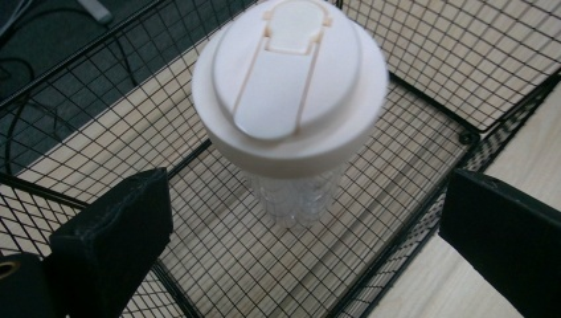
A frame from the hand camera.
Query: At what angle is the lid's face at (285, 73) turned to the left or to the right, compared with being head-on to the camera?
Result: 5° to the left
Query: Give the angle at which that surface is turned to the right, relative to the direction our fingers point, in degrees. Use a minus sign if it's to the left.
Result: -6
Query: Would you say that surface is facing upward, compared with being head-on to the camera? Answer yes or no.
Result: yes
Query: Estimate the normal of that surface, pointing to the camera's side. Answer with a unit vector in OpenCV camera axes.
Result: x=-0.08, y=-0.37, z=-0.93
